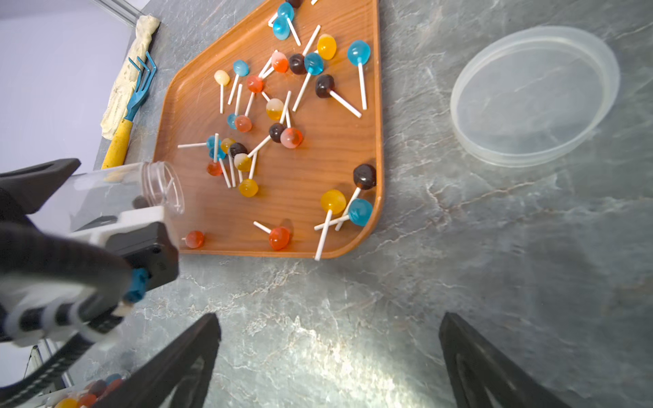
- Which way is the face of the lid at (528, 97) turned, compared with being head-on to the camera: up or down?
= up
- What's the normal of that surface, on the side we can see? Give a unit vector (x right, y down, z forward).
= [-0.53, -0.16, -0.83]
